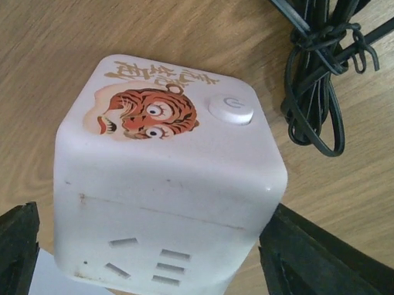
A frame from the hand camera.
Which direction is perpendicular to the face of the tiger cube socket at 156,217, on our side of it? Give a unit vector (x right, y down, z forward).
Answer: [0.04, 0.60, -0.80]
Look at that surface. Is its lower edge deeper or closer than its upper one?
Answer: deeper
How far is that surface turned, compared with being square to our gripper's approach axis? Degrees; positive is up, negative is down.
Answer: -5
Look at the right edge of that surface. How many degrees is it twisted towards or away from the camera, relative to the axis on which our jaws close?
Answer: towards the camera by 5 degrees
